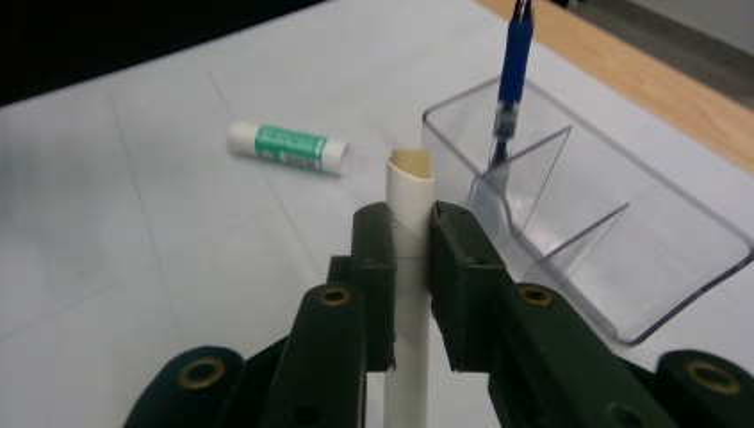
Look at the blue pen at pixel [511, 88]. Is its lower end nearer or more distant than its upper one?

more distant

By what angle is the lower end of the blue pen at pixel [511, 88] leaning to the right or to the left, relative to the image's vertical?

to the left by 9°

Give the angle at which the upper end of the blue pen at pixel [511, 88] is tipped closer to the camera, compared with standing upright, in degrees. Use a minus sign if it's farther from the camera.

-24

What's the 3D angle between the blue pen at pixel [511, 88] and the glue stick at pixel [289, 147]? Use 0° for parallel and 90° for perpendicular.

84°

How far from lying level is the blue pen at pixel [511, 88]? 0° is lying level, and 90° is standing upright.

65°

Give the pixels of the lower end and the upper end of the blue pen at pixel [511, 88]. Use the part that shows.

[498, 165] and [525, 0]

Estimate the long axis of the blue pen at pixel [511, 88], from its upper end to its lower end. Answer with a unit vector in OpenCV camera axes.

x=0.01, y=0.86, z=0.51

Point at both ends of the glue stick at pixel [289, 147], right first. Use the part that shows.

[347, 160] and [227, 134]

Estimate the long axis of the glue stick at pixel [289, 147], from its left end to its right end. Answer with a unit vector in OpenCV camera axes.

x=0.95, y=0.23, z=-0.21

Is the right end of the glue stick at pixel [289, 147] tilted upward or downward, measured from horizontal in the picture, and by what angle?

downward by 12°

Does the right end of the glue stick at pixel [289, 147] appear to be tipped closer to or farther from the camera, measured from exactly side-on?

closer to the camera

